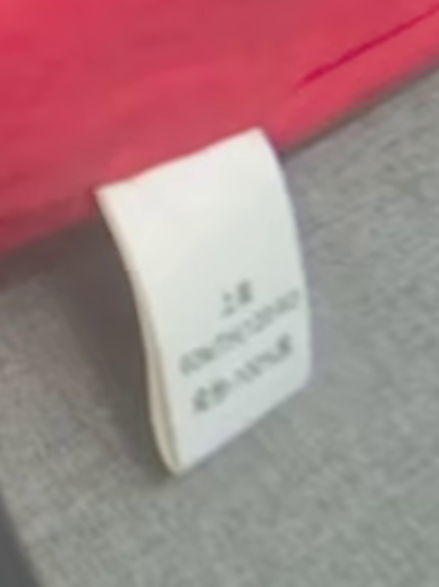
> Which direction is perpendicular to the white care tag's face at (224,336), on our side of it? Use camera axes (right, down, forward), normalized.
x=0.79, y=0.20, z=-0.59
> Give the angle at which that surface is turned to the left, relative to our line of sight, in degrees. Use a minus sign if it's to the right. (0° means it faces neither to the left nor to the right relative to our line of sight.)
-54
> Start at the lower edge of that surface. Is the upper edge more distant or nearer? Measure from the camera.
Nearer.
